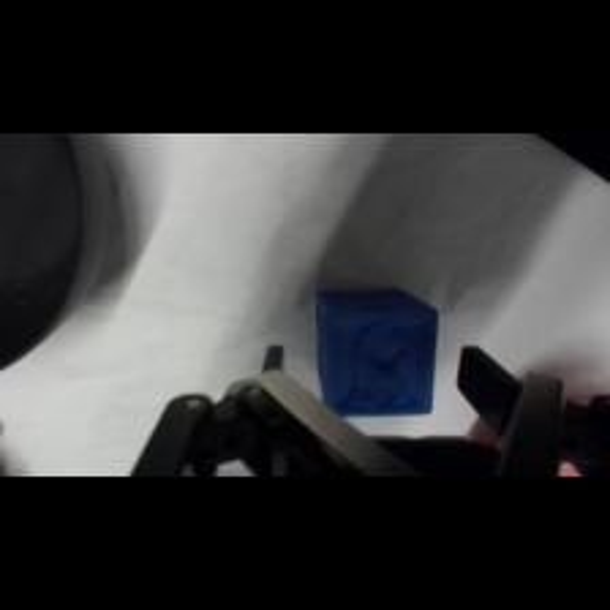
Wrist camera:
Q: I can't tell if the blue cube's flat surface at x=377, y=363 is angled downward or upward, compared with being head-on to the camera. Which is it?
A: downward
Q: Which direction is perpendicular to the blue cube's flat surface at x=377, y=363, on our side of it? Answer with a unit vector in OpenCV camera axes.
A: [0.02, 0.20, -0.98]
